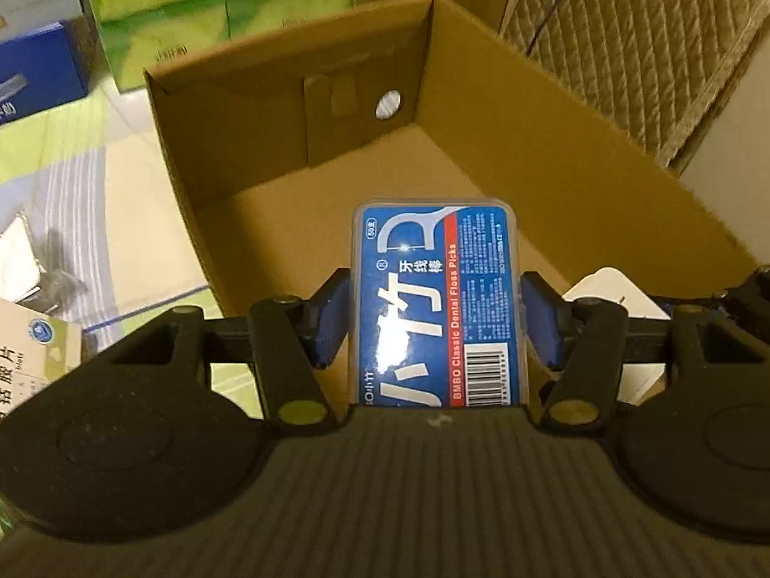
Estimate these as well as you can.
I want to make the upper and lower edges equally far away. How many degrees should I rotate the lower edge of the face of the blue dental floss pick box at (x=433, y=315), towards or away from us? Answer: Turn it 13° away from us
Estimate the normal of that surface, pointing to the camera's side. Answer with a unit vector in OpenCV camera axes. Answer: x=-0.09, y=-0.28, z=-0.96
